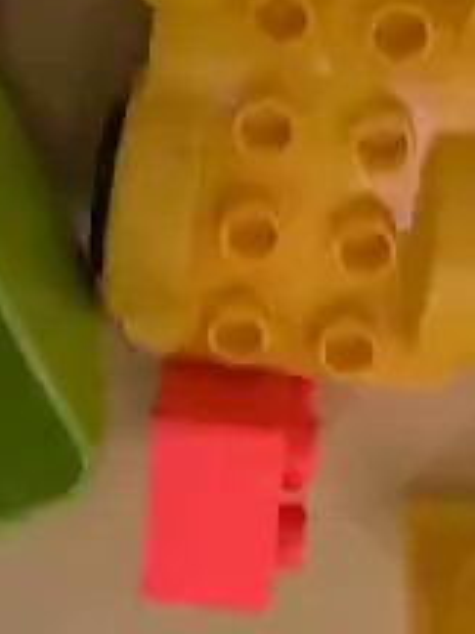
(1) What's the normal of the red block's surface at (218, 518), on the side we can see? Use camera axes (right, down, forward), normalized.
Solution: (-0.07, 0.54, -0.84)
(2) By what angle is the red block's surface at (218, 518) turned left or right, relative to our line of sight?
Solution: 6 degrees left
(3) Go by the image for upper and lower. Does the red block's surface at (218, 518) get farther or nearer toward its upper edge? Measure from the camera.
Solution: Nearer
